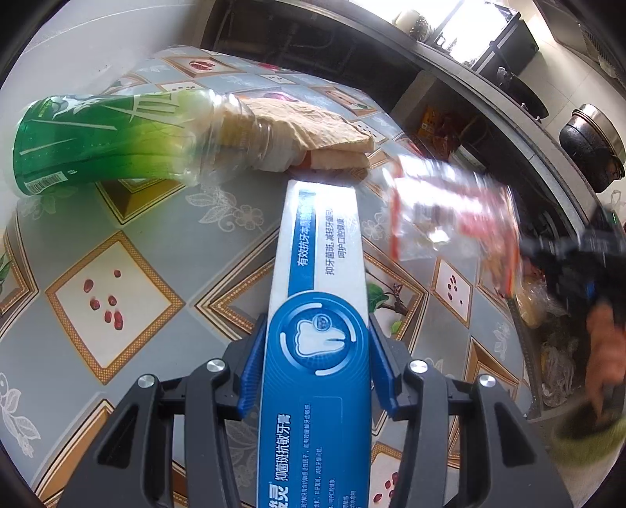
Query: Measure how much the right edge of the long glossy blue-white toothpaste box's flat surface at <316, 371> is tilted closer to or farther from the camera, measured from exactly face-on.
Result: Farther from the camera by 5°.
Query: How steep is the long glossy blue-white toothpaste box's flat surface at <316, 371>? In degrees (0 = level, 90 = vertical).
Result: 19°.
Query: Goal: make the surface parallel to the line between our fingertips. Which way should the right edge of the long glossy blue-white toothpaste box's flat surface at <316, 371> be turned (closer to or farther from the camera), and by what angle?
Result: Turn it closer to the camera by 3°.
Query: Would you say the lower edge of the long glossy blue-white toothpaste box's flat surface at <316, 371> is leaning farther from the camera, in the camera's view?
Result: Nope.
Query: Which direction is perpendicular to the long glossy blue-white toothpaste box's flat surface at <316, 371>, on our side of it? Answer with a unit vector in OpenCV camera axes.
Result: [0.07, -0.61, -0.79]
